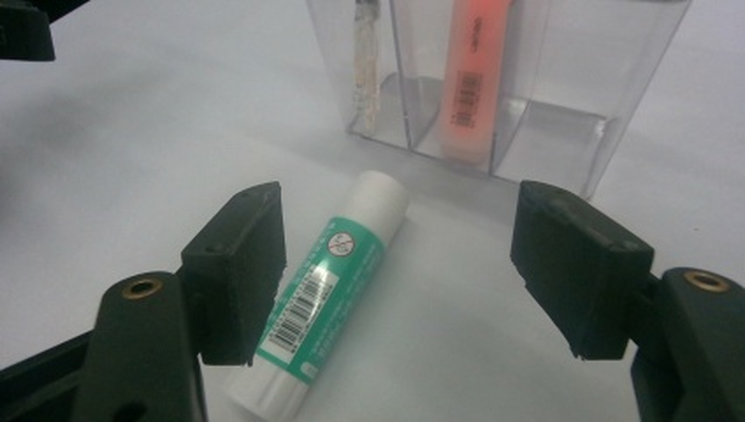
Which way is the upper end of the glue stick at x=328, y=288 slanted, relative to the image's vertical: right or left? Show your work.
Ends: upper x=390, y=177; lower x=257, y=415
Result: Right
